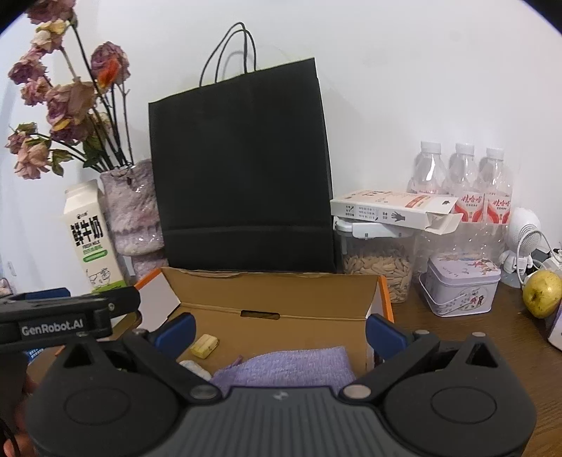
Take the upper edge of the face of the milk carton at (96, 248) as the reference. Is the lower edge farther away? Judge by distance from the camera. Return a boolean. true
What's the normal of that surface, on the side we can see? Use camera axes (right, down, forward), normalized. x=0.45, y=0.21, z=-0.87
